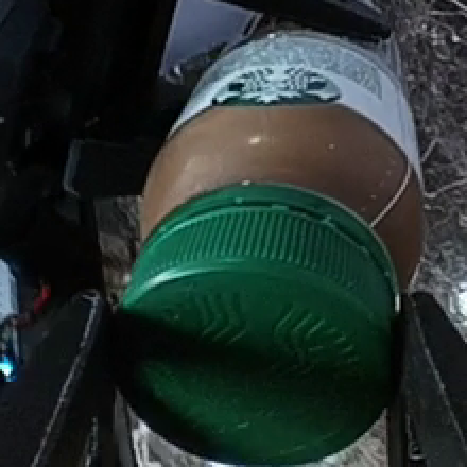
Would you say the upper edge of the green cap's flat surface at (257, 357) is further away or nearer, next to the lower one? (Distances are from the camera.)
Nearer.

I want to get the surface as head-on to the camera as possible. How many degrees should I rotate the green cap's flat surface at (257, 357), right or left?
Turn it right by 6°.

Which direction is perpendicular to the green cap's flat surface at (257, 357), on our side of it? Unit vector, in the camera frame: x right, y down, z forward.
[-0.12, 0.48, -0.87]

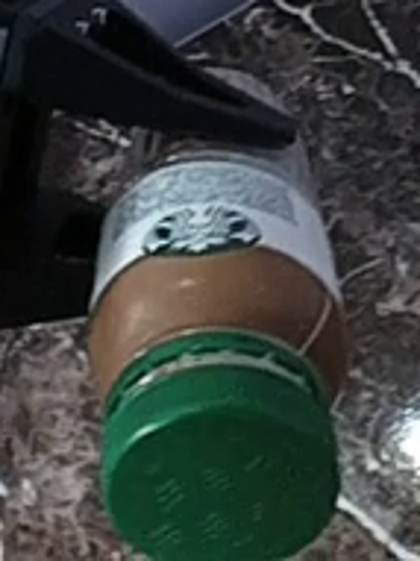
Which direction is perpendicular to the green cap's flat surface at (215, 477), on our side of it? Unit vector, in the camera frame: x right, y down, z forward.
[0.00, 0.48, -0.87]

